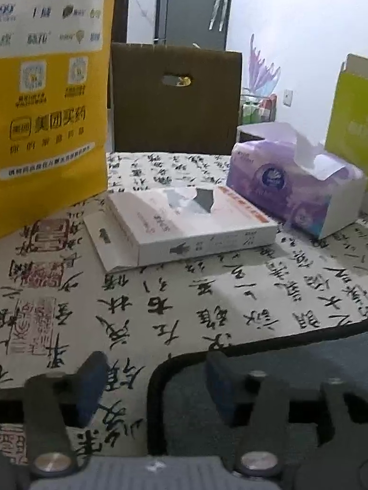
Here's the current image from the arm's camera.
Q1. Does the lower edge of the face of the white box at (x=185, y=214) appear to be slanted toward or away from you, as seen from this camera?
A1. Toward me

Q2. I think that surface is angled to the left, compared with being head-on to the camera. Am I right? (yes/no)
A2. No

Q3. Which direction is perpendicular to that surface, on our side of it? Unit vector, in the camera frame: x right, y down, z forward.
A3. (0.11, -0.84, -0.53)

